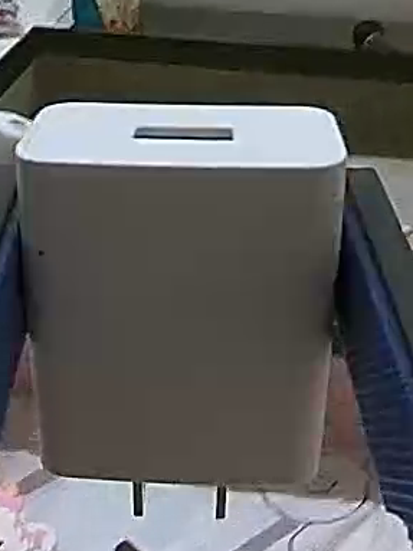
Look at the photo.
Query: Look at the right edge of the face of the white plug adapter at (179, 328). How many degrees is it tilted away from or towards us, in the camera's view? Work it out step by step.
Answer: Normal (right, down, forward): (-0.04, 0.49, -0.87)
Result: Towards us by 5°.
